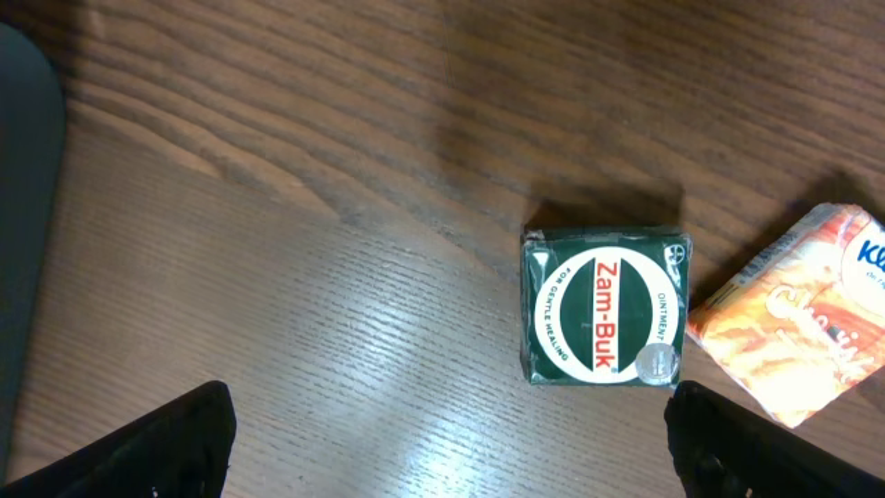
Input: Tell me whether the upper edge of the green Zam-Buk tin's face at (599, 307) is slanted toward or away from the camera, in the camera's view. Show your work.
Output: Normal (right, down, forward): [-0.12, 0.17, -0.98]
Result: toward
